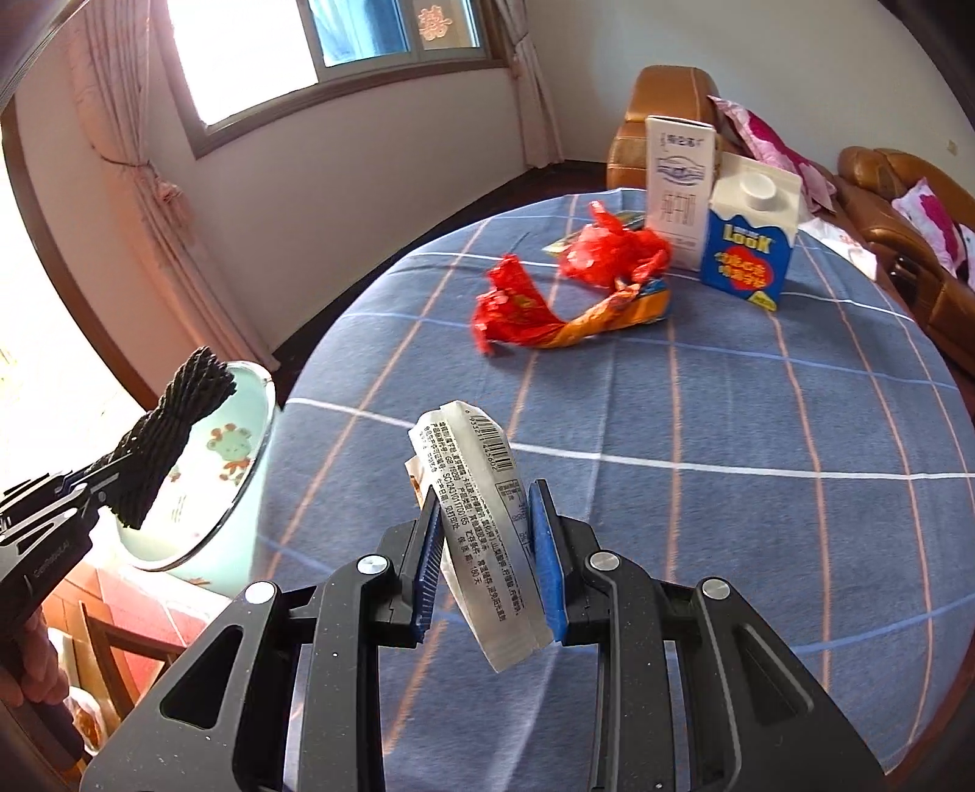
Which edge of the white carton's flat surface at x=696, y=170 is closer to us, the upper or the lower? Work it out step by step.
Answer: Normal (right, down, forward): [-0.46, 0.71, -0.53]
Result: the upper edge
